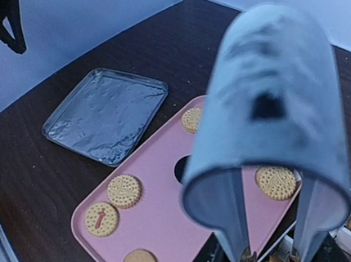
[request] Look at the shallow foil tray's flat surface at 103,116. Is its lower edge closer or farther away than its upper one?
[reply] closer
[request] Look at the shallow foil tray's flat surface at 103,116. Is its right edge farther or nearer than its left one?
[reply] nearer
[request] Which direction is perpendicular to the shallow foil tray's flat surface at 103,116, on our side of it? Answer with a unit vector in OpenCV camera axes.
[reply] (-0.16, -0.63, -0.76)
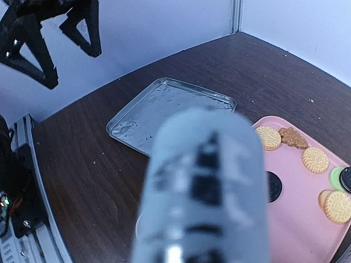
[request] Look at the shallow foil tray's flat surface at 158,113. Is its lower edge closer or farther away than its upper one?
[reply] closer
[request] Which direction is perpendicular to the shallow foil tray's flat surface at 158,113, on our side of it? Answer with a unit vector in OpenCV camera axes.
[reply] (-0.09, -0.67, -0.74)
